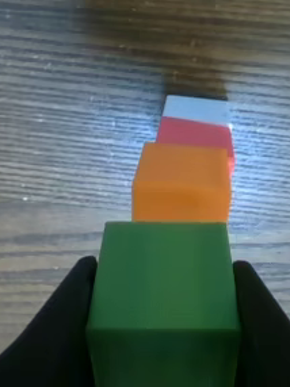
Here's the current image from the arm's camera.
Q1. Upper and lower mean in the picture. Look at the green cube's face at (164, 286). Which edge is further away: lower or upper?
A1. upper

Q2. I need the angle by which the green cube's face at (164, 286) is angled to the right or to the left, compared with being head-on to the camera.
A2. left by 2 degrees

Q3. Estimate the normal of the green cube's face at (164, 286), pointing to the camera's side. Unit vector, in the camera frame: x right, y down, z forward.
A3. [-0.05, -0.71, -0.71]

